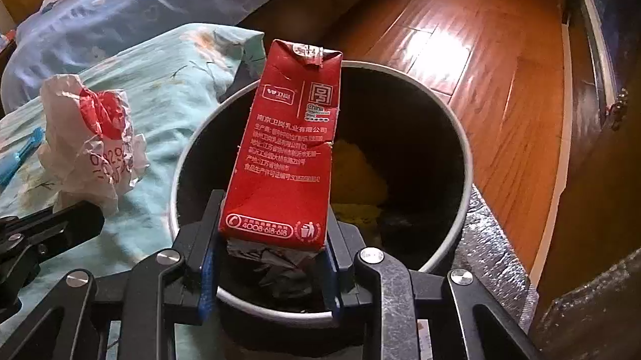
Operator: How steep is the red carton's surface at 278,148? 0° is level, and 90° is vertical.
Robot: 24 deg
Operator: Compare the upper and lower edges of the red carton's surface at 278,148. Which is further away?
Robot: Upper
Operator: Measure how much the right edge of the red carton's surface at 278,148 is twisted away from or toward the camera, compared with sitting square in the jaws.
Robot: 4 deg away
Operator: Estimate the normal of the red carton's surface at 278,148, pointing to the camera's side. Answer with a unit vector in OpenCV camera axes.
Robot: [0.23, -0.37, -0.90]
